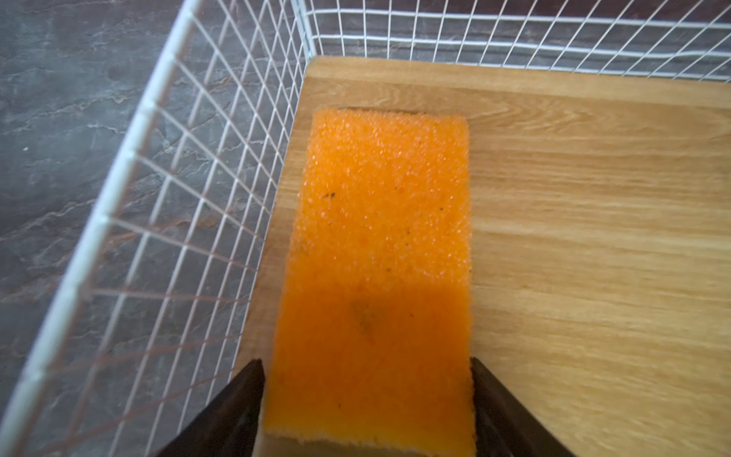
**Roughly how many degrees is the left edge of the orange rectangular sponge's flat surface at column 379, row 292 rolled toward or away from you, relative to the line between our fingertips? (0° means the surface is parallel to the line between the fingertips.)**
away by 3 deg

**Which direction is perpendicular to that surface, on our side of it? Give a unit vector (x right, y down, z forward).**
x=-0.04, y=-0.28, z=-0.96

